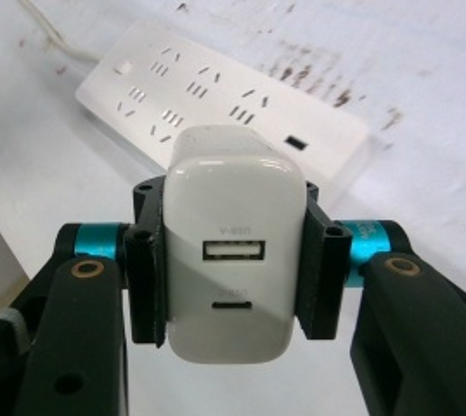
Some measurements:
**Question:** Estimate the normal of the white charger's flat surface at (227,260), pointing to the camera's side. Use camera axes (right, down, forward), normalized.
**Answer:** [0.12, 0.28, -0.95]

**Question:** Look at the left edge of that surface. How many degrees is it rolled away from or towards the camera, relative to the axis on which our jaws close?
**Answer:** 0 degrees

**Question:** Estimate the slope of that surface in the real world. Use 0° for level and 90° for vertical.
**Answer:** 45 degrees

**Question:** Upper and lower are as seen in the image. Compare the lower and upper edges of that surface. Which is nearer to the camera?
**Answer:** upper

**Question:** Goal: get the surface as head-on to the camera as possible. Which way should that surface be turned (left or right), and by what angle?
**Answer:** turn it 6 degrees left

